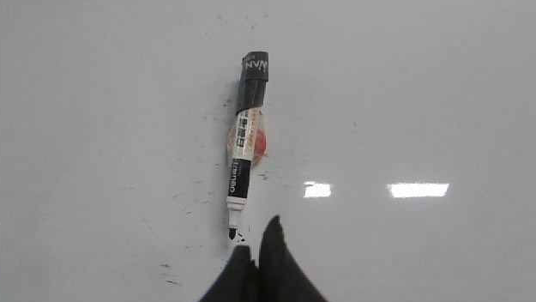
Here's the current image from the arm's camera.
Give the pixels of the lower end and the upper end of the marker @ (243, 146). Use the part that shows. (230, 238) and (258, 50)
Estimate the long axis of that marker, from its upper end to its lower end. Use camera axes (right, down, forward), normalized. [-0.15, 0.98, -0.11]
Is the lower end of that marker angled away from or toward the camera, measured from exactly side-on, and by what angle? 7 degrees toward the camera
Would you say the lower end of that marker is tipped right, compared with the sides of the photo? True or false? false
